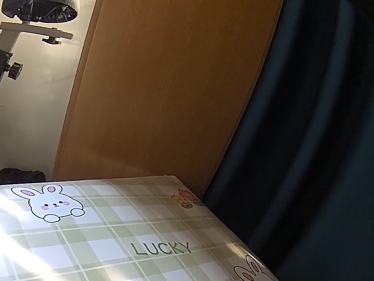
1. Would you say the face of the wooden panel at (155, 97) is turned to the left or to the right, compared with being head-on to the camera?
to the right
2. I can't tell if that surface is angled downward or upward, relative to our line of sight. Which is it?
downward
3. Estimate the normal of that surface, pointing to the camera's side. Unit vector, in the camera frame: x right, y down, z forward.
x=0.26, y=0.34, z=-0.90
